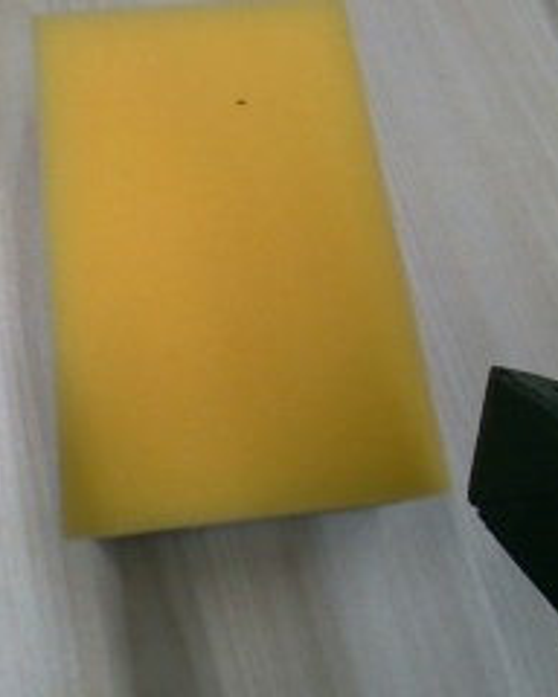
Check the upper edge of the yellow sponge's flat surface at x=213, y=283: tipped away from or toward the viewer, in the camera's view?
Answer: away
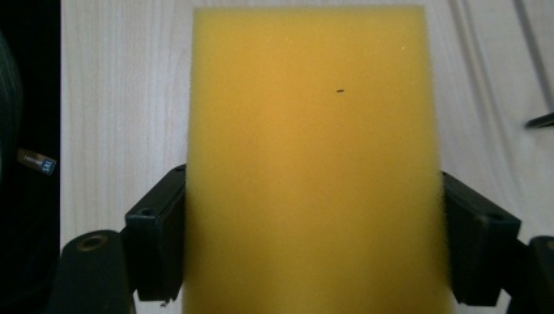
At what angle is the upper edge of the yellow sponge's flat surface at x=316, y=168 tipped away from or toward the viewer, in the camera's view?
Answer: 3 degrees away
